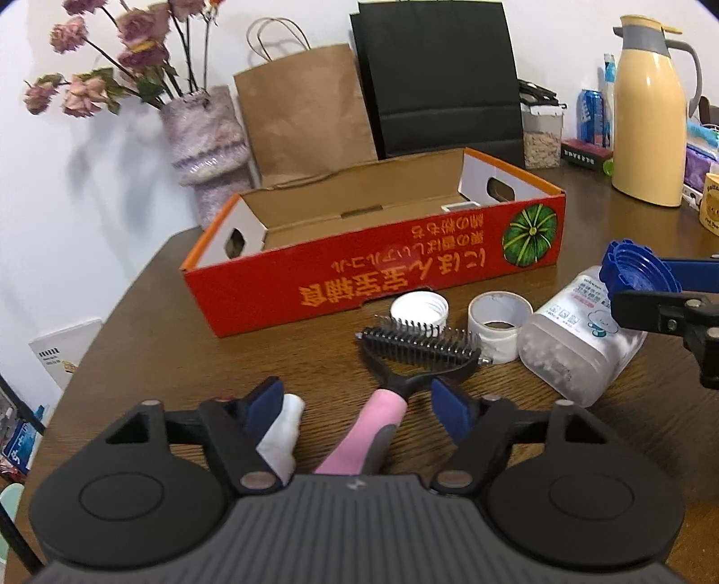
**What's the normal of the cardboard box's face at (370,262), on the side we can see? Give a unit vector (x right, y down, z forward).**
[0.14, 0.57, -0.81]

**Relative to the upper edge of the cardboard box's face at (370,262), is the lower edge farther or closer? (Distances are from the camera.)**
farther

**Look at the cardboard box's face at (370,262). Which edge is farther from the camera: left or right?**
the right edge

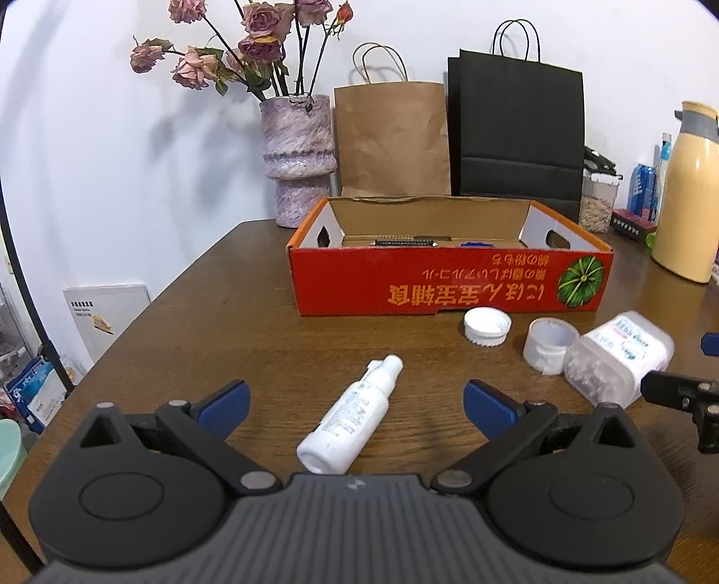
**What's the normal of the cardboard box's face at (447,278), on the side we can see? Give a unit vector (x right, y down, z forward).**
[-0.04, 0.51, -0.86]

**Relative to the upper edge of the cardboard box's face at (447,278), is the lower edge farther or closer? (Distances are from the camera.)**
farther

